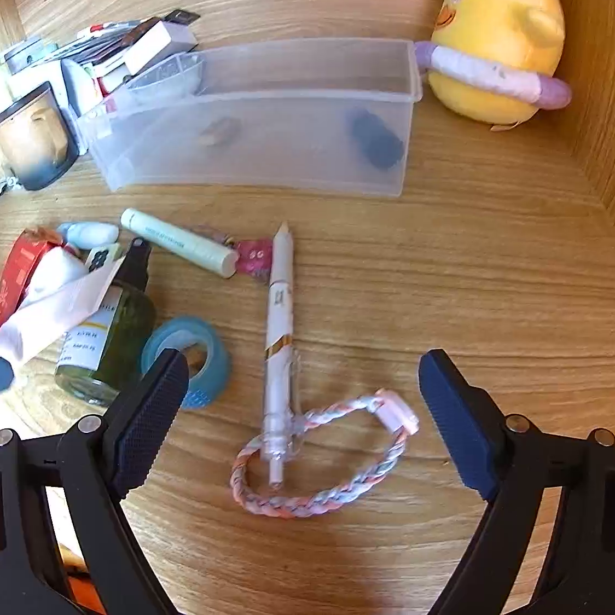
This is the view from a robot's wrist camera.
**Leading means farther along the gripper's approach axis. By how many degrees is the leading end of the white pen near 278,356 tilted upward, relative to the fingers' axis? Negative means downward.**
32

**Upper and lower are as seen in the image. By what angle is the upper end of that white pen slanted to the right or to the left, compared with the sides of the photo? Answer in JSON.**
{"direction": "right", "degrees": 1}

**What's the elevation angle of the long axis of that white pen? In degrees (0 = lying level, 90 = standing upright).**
2°

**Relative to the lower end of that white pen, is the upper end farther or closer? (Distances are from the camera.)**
farther

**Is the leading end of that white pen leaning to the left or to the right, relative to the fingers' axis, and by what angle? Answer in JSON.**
{"direction": "left", "degrees": 1}

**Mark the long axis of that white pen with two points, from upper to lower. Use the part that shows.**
282,223 and 276,487

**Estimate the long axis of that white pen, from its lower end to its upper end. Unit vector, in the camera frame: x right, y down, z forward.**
[-0.03, -0.81, 0.59]

